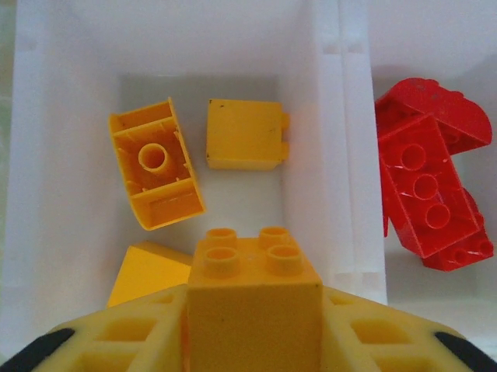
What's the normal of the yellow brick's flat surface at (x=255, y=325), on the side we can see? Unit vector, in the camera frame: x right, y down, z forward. (0.07, 0.10, -0.99)
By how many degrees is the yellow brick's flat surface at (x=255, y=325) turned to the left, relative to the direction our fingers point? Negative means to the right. -5
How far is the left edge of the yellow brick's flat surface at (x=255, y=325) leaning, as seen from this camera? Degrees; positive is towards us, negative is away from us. 6
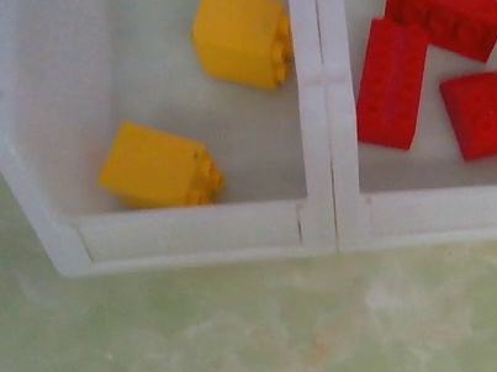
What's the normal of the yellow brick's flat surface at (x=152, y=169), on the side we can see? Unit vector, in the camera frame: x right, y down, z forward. (-0.16, -0.35, -0.92)
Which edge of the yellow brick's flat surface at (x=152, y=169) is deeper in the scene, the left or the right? Left
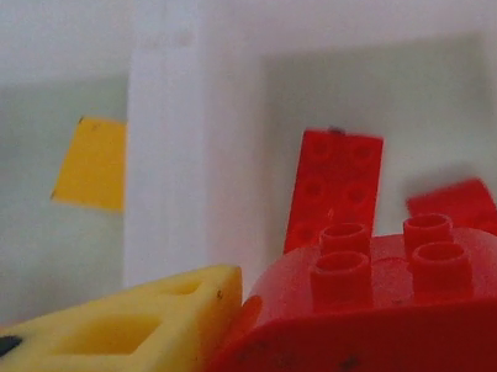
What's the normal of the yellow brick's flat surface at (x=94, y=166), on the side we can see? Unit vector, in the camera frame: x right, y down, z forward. (-0.27, -0.10, -0.96)
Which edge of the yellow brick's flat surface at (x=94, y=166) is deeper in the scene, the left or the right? Left
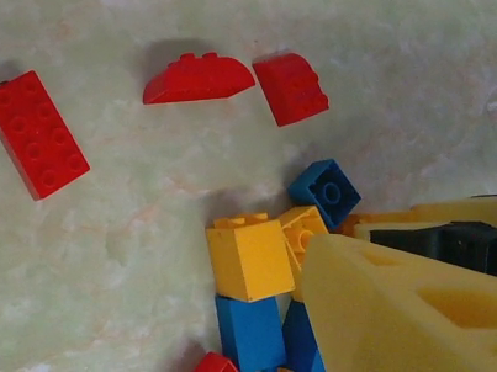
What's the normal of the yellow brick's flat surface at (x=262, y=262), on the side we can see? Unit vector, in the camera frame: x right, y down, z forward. (0.55, -0.07, -0.83)
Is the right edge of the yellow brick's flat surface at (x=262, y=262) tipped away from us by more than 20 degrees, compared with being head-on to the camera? Yes
